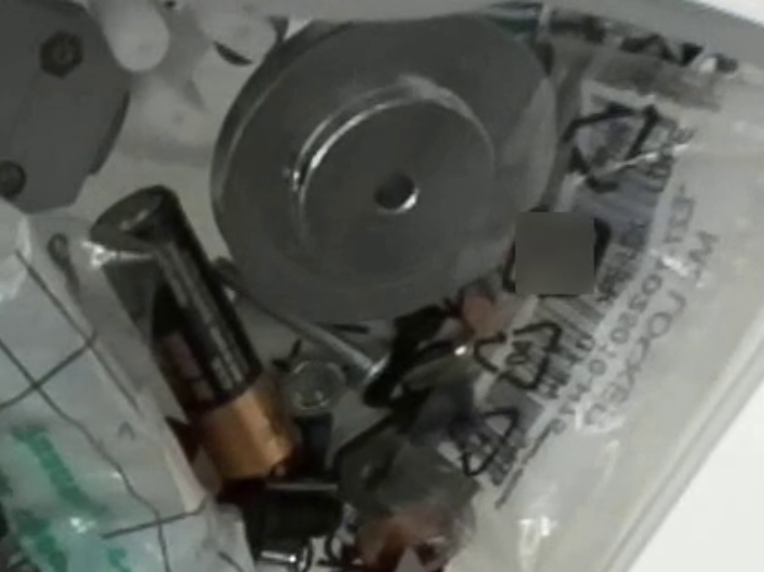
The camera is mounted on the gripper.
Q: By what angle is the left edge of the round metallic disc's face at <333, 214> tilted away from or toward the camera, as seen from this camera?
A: 8° toward.
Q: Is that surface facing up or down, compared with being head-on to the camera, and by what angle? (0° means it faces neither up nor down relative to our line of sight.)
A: 22° down.
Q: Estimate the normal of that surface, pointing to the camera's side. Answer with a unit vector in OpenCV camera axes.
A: (0.15, 0.42, -0.90)
